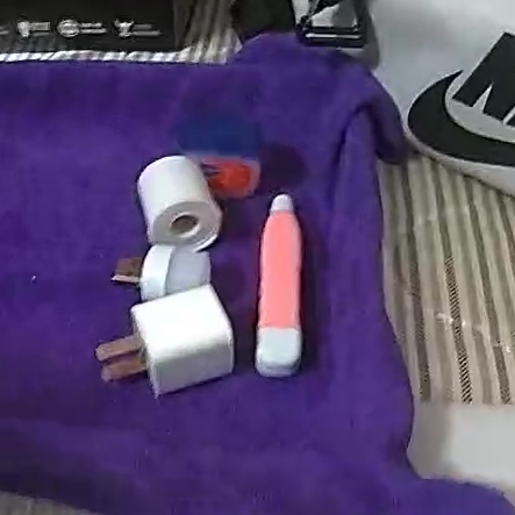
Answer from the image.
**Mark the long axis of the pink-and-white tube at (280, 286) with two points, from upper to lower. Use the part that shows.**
(283, 194) and (276, 377)

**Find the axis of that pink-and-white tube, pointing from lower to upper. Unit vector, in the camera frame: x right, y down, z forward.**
(0.05, -0.70, 0.72)

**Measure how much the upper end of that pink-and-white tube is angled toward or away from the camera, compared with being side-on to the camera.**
Away from the camera by 44 deg

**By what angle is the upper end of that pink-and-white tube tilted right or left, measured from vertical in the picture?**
Right by 2 deg

